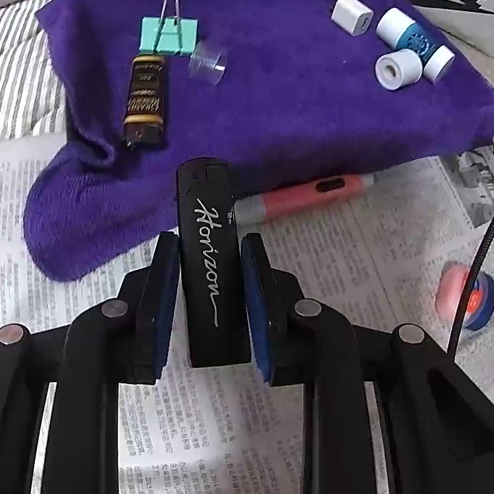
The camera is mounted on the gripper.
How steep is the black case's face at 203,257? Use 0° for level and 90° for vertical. 6°.
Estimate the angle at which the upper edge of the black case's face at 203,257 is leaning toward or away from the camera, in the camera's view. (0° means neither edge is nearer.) 19° away from the camera.
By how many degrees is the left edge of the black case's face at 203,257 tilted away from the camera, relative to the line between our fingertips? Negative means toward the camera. 1
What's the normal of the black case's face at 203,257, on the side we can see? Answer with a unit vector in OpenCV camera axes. [0.10, -0.36, -0.93]
